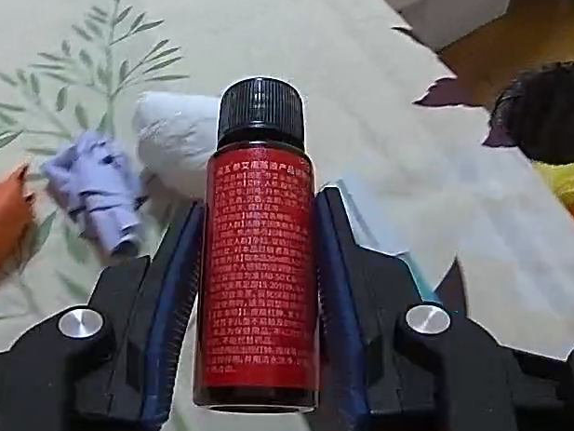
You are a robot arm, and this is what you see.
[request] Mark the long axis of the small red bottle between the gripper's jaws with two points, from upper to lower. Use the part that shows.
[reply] (266, 77) and (255, 412)
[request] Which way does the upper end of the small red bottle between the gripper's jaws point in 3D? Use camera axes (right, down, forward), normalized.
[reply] (0.01, -0.90, 0.43)
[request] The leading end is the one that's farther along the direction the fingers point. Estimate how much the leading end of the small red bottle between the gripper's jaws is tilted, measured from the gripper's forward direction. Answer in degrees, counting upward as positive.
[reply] 35
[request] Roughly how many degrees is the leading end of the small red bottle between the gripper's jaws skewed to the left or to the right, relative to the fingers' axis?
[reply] To the right by 3°.
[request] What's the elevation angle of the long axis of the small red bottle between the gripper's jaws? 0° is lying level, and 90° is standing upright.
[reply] 13°.
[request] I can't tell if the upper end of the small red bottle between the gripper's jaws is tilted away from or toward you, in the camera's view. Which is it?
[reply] Away from me.
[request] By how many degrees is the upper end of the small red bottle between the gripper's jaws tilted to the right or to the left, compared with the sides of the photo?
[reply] To the right by 2°.
